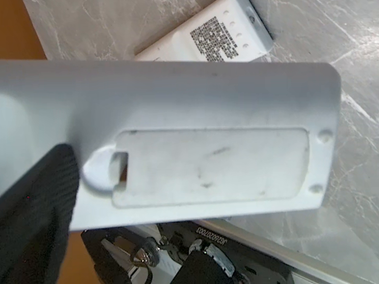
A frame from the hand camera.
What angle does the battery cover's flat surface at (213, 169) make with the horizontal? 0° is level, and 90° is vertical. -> 46 degrees.
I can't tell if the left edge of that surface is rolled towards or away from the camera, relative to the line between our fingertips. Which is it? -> Towards.
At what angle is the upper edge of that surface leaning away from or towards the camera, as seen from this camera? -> 38 degrees towards.
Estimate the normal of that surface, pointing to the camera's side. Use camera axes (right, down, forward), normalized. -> (0.06, 0.57, -0.82)
